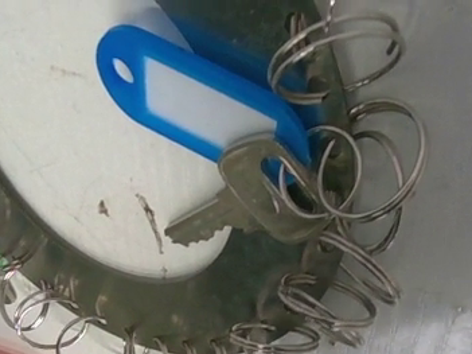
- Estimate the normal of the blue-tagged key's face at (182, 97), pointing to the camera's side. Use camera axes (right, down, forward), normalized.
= (-0.48, 0.43, -0.77)
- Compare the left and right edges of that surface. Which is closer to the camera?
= right
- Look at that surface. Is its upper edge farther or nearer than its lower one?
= nearer
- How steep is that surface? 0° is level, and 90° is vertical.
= 1 degree
